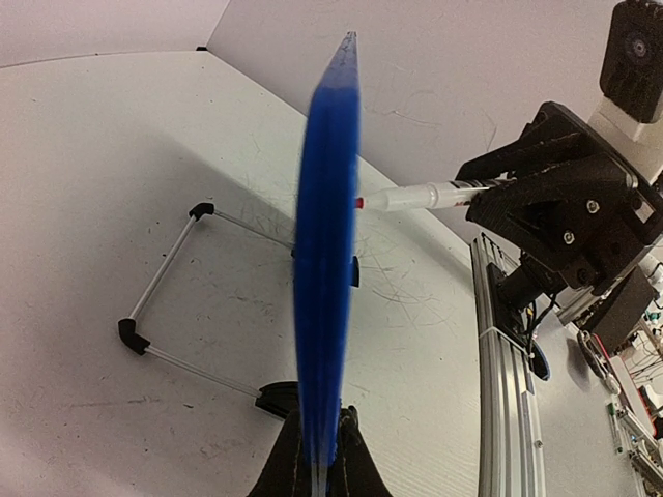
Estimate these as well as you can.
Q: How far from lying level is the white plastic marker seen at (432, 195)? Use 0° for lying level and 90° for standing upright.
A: 31°
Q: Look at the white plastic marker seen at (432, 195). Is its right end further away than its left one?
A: Yes
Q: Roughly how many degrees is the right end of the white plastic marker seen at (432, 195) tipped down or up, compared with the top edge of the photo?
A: Up by 8°
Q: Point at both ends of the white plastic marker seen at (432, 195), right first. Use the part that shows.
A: (508, 185) and (356, 205)
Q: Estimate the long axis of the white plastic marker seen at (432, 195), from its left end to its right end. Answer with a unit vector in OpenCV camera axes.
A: [0.96, -0.17, 0.21]
